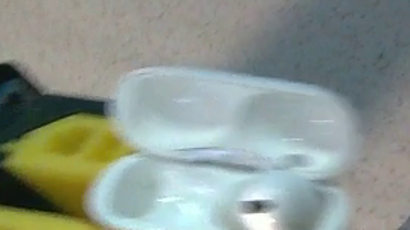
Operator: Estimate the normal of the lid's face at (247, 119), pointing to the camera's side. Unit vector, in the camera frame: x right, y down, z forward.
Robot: (-0.47, 0.14, -0.87)
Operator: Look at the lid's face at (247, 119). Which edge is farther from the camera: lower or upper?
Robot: Lower
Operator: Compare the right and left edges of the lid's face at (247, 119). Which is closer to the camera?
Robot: Right
